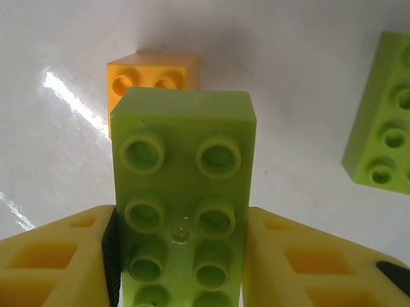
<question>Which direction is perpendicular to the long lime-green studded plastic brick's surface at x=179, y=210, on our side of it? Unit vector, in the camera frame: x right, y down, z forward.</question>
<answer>[-0.02, 0.42, -0.91]</answer>
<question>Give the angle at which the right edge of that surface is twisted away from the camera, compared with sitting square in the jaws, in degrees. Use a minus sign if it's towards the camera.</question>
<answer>-5</answer>
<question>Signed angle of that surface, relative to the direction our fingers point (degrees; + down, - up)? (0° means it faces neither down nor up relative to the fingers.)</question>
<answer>-11</answer>
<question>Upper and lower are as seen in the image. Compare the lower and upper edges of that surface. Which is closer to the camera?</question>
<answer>the upper edge</answer>
